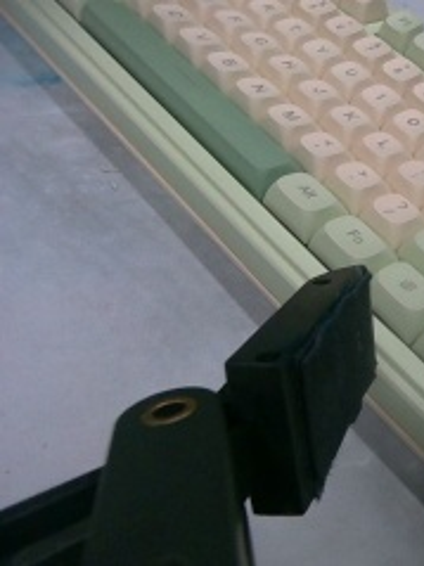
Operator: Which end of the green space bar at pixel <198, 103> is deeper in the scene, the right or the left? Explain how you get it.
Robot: Ends: left <90, 0>; right <282, 185>
Axis, right to left (right, down, forward): (-0.49, -0.63, 0.60)
Result: left
